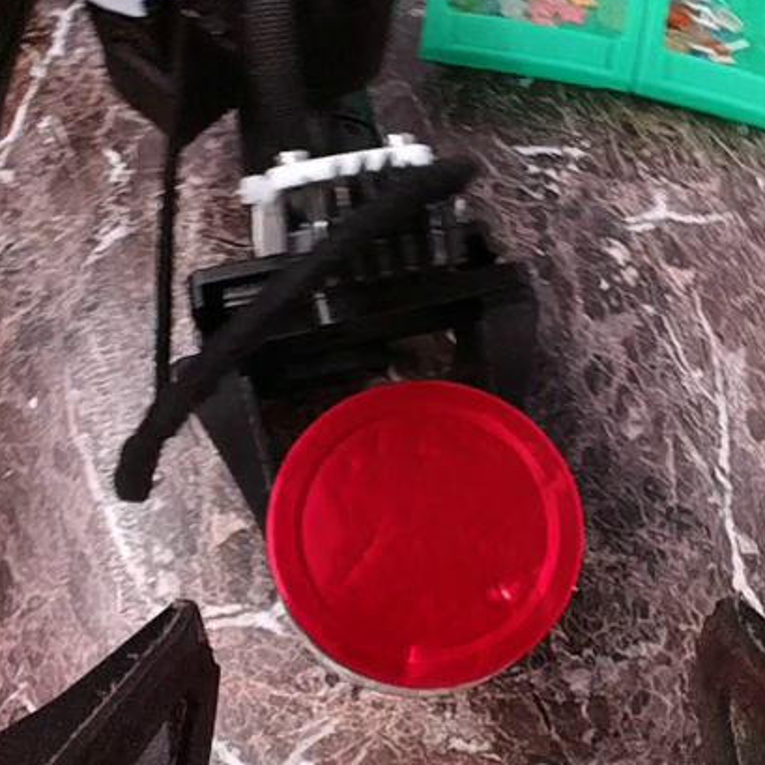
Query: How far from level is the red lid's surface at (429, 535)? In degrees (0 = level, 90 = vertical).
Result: 3°
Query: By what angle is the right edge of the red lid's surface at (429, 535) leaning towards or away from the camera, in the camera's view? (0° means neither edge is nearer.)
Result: 5° away
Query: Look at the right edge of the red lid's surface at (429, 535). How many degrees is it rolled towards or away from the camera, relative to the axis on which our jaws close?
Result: 7° away
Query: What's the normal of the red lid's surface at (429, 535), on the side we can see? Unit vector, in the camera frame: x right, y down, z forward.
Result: (0.02, -0.31, -0.95)
